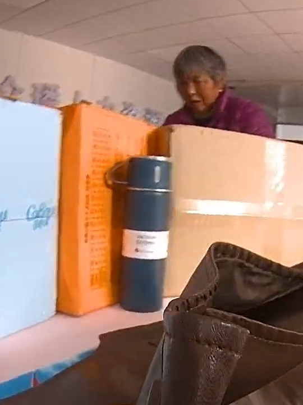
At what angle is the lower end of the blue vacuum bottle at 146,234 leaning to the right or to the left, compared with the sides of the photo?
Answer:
left by 3 degrees
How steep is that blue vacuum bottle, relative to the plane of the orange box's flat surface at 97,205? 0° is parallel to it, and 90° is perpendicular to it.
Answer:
3 degrees
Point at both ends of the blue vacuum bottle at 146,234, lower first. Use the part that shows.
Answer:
142,312 and 151,155
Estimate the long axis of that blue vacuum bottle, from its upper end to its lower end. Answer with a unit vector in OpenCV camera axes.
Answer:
x=-0.06, y=1.00, z=0.05
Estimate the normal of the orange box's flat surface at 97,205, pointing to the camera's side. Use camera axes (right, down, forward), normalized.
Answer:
x=0.86, y=0.03, z=-0.51
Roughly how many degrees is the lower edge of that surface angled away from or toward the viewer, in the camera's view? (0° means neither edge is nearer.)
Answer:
away by 2 degrees
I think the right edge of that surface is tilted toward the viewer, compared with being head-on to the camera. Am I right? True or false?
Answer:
false
